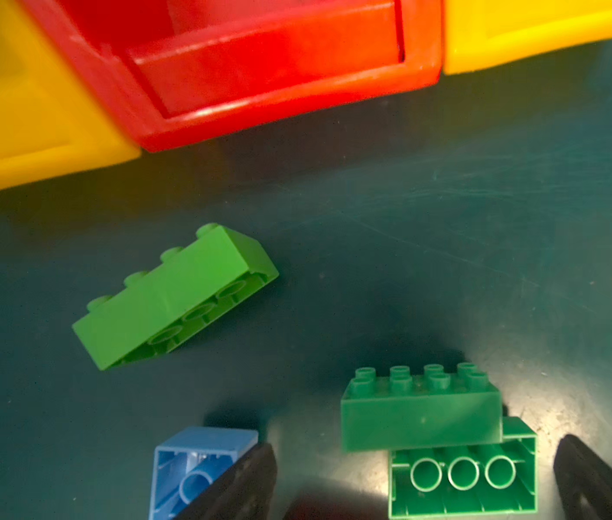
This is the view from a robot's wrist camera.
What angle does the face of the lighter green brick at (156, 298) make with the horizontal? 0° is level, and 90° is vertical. 2°
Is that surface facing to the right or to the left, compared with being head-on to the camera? left
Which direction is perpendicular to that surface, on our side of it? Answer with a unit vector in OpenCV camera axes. [-0.26, -0.01, -0.97]
